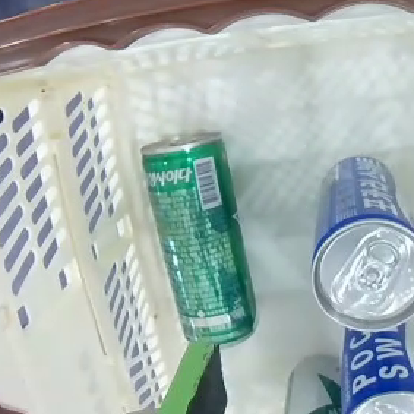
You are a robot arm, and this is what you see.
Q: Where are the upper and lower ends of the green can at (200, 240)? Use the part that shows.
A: (180, 136) and (223, 344)
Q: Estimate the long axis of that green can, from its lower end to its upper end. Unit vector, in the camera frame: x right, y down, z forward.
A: [-0.18, -0.96, -0.23]
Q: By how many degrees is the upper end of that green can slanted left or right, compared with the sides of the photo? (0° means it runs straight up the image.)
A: 12 degrees left
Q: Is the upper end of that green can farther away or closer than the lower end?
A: closer
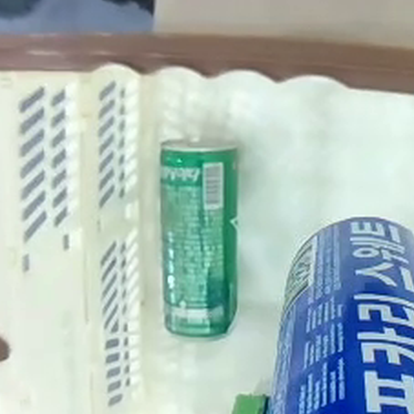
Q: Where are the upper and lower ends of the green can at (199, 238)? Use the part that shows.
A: (199, 141) and (201, 336)
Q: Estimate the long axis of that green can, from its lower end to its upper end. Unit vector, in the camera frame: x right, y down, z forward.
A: [0.00, -0.98, -0.21]
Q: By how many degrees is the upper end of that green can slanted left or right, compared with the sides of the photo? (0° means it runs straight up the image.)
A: 0 degrees
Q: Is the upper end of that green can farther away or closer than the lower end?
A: closer
